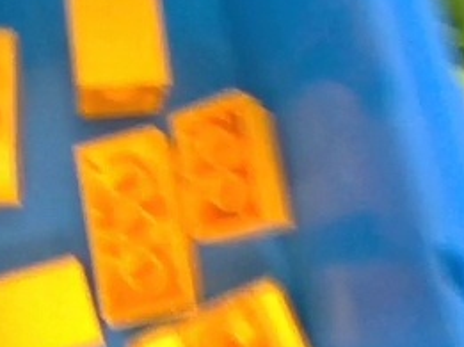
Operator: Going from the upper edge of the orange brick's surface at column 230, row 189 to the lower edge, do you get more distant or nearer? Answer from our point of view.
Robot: Nearer
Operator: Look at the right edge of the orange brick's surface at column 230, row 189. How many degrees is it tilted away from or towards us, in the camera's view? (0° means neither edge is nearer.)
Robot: Towards by 7°
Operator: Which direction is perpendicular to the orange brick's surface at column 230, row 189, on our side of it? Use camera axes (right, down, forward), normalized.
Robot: [-0.11, -0.21, -0.97]
